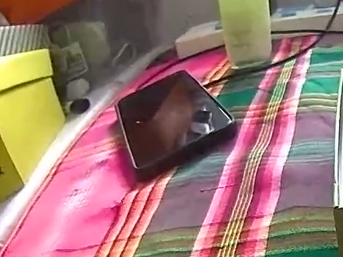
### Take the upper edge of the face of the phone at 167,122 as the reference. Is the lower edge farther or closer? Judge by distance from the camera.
Closer.

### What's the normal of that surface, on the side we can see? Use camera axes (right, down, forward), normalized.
(-0.34, -0.84, -0.42)

